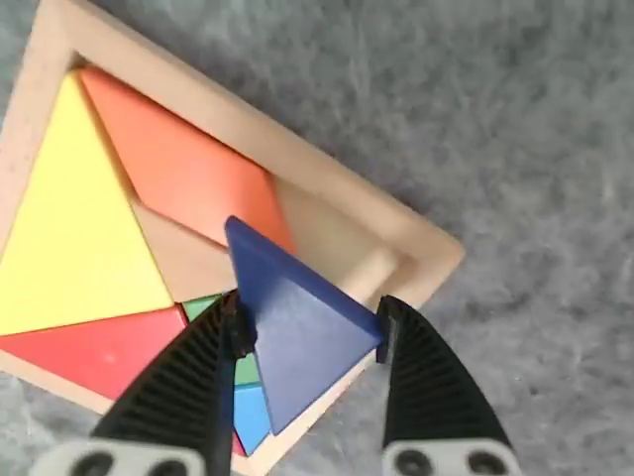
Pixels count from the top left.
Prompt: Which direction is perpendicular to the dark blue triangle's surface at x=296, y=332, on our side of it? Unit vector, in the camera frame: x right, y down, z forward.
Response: [-0.27, 0.44, -0.86]

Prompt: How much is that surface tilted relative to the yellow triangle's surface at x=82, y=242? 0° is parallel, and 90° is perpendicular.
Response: 11 degrees

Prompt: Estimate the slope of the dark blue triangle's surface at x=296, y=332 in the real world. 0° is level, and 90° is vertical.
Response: 13 degrees

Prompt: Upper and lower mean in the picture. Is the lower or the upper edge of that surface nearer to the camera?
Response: The upper edge

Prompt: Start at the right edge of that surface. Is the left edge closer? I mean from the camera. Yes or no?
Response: No

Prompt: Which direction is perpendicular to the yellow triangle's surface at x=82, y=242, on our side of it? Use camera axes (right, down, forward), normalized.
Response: [-0.09, 0.42, -0.90]

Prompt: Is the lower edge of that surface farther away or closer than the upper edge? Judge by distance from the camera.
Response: Farther away

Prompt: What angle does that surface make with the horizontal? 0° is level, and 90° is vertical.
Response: 2 degrees

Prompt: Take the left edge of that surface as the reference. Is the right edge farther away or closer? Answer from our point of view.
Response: Closer

